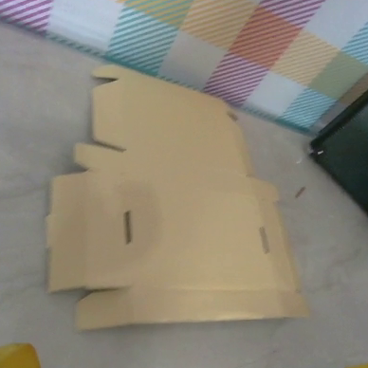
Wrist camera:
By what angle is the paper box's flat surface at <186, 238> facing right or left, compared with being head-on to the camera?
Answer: 28 deg right
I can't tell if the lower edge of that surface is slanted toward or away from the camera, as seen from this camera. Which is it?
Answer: toward
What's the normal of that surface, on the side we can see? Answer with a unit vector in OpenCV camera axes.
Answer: (0.43, -0.53, -0.73)
